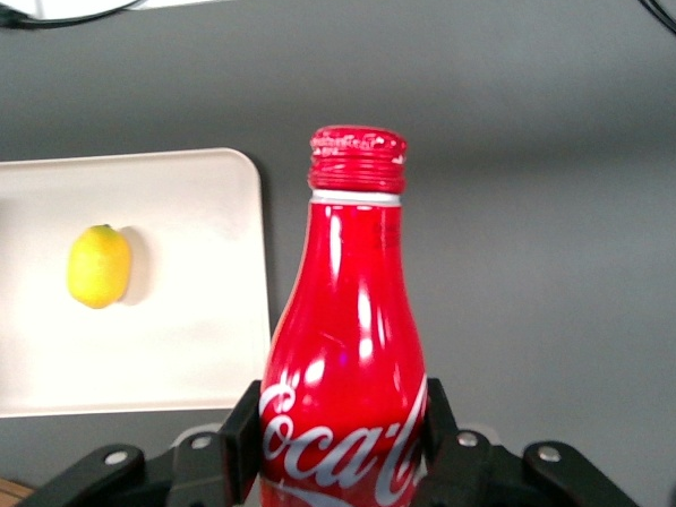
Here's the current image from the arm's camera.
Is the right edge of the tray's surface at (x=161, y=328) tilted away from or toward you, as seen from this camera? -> Toward.
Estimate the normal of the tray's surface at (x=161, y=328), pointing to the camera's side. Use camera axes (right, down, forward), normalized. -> [-0.10, 0.05, -0.99]
